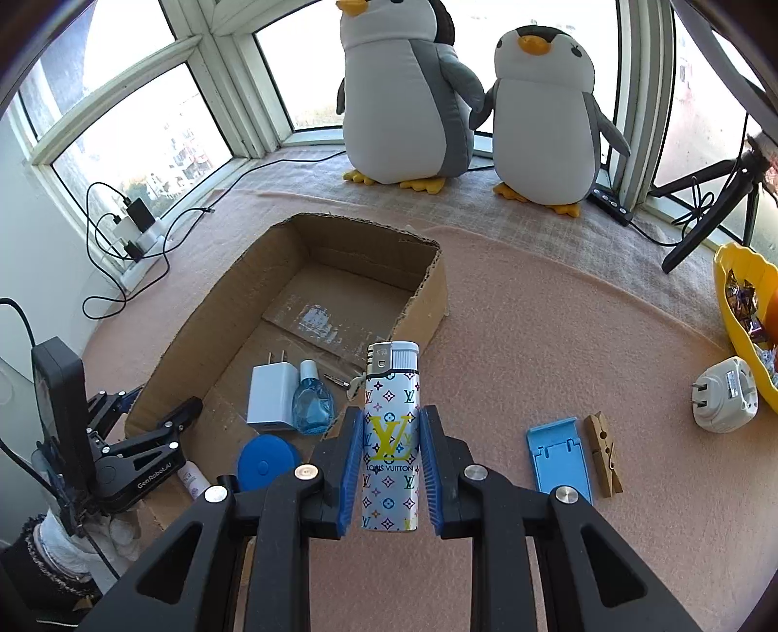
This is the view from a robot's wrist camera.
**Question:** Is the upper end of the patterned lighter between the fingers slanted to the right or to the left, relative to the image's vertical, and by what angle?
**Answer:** 1° right

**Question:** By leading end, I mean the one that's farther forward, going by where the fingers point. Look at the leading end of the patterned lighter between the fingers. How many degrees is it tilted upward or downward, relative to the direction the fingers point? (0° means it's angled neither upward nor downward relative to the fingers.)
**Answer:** 56° up

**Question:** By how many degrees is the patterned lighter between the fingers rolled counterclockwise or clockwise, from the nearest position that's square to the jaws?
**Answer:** 1° CW

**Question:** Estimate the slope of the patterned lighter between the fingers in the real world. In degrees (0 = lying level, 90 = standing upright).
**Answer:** 12°

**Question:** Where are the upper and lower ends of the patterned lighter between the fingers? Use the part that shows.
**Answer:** column 391, row 341 and column 389, row 531

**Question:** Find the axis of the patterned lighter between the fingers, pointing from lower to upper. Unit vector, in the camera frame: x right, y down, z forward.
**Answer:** x=0.01, y=-0.92, z=0.40

